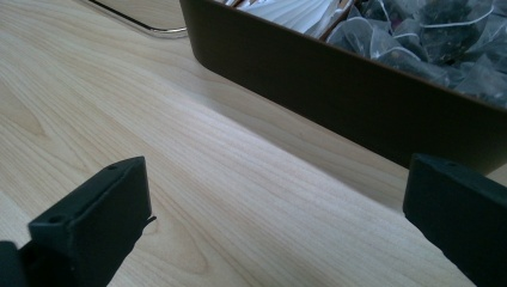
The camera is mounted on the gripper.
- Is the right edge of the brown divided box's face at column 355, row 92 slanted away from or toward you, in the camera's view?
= toward
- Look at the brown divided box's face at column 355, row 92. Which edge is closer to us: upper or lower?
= upper
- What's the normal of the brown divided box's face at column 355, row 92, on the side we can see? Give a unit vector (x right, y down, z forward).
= (-0.58, 0.71, -0.41)
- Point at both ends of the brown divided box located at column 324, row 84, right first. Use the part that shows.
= column 505, row 161 and column 175, row 21
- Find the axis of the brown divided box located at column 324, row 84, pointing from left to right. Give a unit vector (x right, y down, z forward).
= (0.82, 0.47, -0.34)
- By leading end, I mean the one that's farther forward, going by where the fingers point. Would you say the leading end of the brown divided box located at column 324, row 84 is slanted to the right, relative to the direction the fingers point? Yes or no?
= no
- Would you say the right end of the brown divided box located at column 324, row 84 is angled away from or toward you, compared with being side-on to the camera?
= toward
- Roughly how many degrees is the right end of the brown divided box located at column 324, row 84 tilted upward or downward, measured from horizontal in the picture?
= down by 23°
